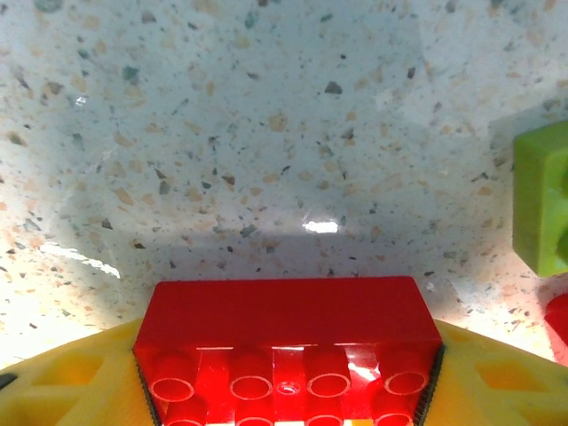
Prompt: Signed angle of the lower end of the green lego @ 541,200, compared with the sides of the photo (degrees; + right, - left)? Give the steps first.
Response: Ends: lower 541,276; upper 540,124
Result: 0

